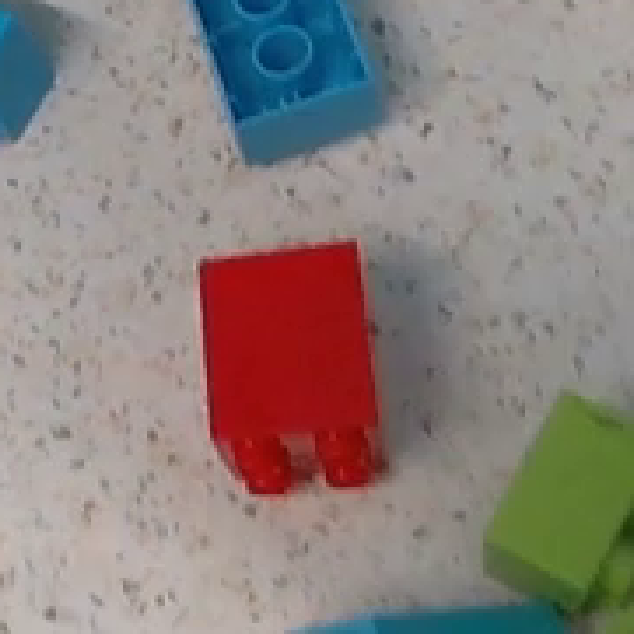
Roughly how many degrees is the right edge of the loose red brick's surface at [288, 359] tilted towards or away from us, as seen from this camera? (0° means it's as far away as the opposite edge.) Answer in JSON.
{"direction": "towards", "degrees": 8}

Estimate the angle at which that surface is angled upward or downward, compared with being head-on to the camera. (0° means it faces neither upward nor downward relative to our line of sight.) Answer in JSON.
{"direction": "up", "degrees": 19}

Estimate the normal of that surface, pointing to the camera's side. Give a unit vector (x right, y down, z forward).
[-0.11, -0.35, -0.93]

